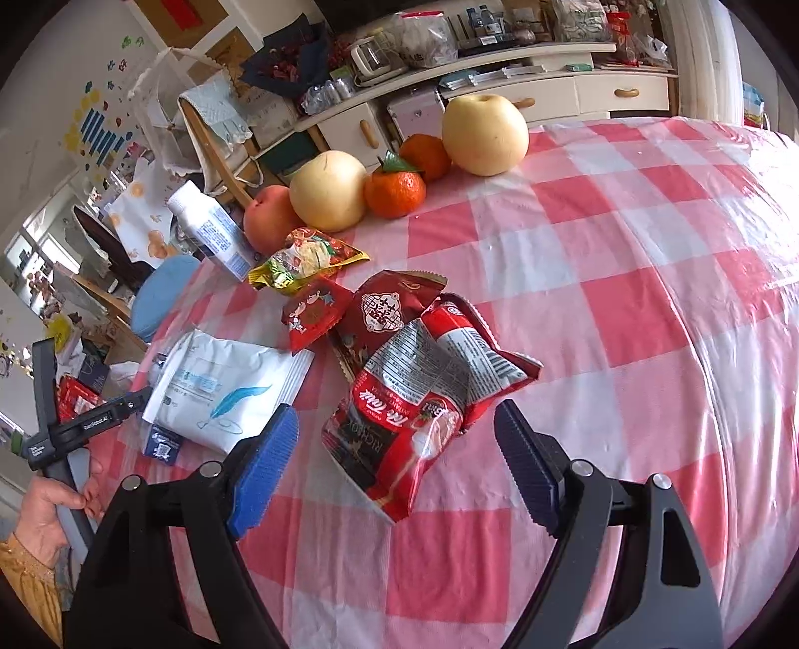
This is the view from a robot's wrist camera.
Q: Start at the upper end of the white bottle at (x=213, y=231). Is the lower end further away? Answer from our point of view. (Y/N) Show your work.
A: Ends: lower (x=251, y=271); upper (x=176, y=190)
Axis, upper to lower (right, down, forward): (0.42, 0.57, 0.71)
Result: Y
